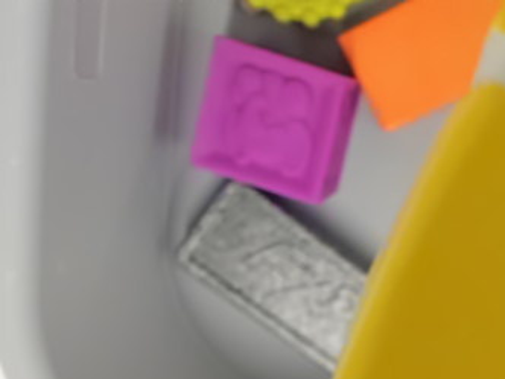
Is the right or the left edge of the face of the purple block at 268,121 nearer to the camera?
The right edge.
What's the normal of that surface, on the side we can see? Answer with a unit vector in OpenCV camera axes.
x=-0.27, y=0.06, z=-0.96
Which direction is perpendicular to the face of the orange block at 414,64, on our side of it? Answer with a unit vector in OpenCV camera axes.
x=-0.24, y=0.12, z=-0.96
